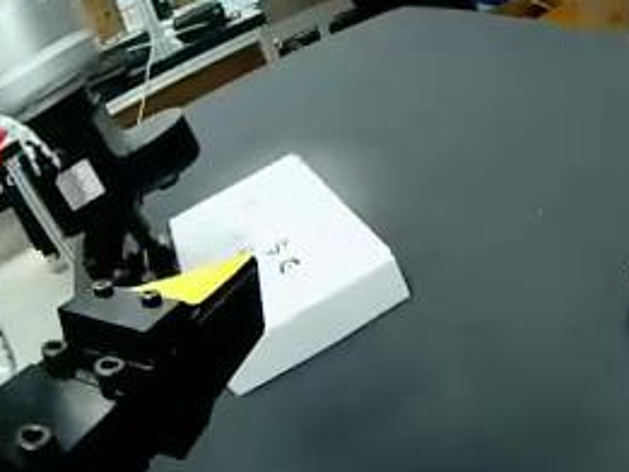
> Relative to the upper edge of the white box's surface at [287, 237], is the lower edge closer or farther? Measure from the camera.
Closer.
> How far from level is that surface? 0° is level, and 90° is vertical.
1 deg.
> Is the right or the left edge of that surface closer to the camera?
Right.
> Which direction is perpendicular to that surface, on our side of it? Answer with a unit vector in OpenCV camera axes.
(-0.36, -0.75, -0.55)
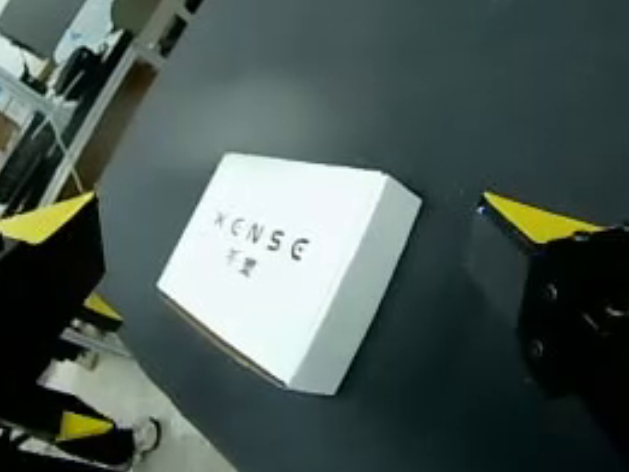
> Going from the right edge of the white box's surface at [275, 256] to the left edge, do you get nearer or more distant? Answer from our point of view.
More distant.
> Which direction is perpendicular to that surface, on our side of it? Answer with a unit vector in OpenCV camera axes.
(-0.64, -0.39, -0.66)
